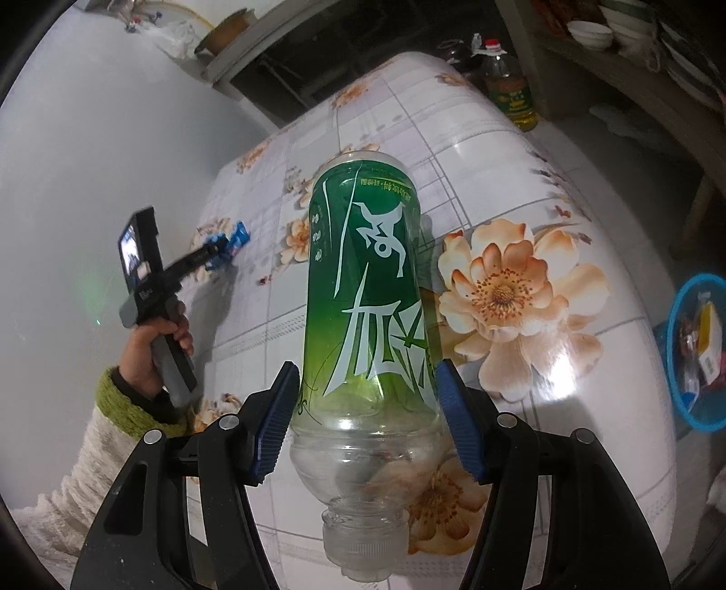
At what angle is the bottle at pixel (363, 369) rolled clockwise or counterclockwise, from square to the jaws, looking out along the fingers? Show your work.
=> Ends: upper (363, 151); lower (367, 582)
Axis, lower to upper (right, down, forward): (0.00, -0.93, 0.36)
Fingers: (0.02, -0.24, 0.97)
Result: Counterclockwise by 1°
